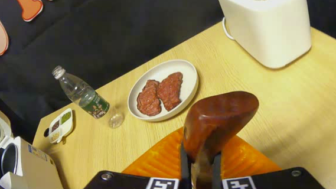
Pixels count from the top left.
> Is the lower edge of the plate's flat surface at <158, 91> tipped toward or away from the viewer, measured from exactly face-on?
Toward.
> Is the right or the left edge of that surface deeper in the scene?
Left.
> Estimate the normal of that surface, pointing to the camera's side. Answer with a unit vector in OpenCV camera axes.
(-0.50, -0.58, -0.64)
